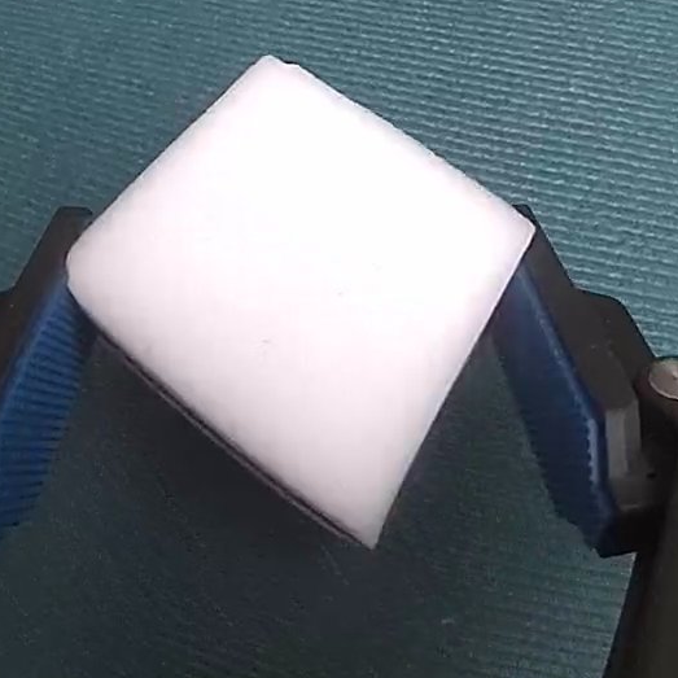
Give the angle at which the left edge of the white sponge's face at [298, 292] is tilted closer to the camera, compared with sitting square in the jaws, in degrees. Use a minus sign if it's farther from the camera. -1
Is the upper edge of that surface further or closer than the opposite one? further
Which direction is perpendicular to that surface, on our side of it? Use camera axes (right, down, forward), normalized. (0.04, -0.24, -0.97)
